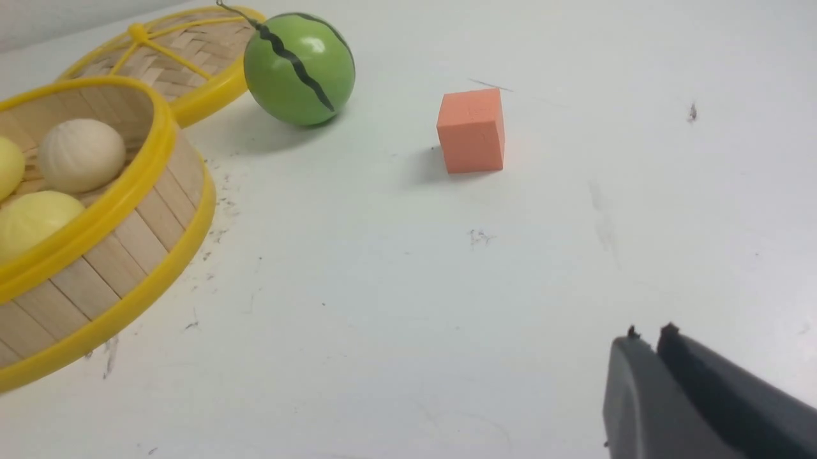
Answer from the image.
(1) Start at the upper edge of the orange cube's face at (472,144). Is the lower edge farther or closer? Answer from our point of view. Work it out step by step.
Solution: Normal (right, down, forward): (-0.16, 0.74, -0.66)
Result: Farther.
